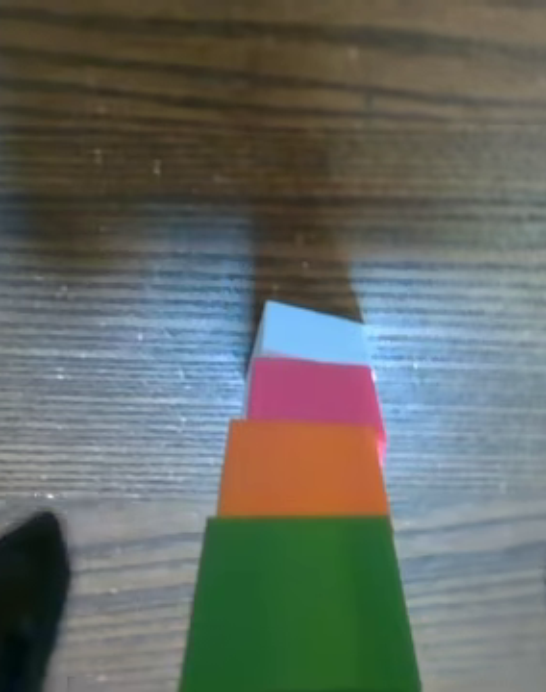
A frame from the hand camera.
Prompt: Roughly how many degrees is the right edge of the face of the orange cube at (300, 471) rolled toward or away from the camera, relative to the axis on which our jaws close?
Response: Toward by 2°.

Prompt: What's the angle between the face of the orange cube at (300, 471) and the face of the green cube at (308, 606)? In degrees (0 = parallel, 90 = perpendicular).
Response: 2°.

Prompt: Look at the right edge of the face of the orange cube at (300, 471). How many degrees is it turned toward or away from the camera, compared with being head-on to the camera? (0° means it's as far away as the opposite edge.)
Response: Toward by 2°.

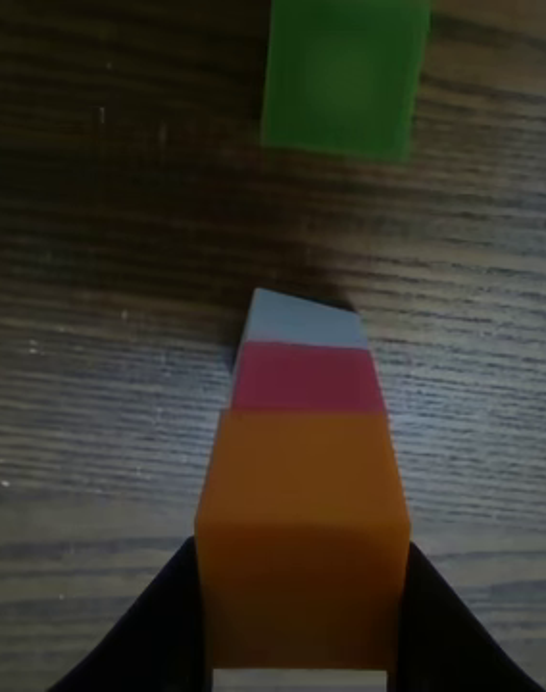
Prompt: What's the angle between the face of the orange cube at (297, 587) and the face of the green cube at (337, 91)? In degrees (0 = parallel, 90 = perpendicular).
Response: 9°.

